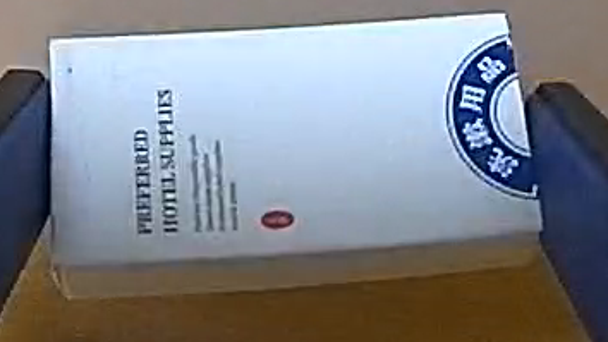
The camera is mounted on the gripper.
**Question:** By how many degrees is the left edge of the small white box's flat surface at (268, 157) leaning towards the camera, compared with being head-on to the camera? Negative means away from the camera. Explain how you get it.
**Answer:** Normal (right, down, forward): [0.03, -0.23, -0.97]
Result: 0

